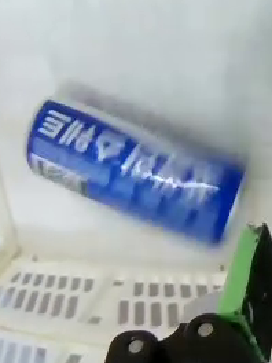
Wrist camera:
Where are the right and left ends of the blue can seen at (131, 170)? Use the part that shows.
(233, 210) and (31, 124)
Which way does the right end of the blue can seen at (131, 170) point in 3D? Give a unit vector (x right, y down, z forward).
(0.92, 0.36, -0.14)
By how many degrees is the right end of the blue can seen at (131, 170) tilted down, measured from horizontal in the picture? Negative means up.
23
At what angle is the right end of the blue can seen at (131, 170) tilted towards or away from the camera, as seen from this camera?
towards the camera by 9 degrees
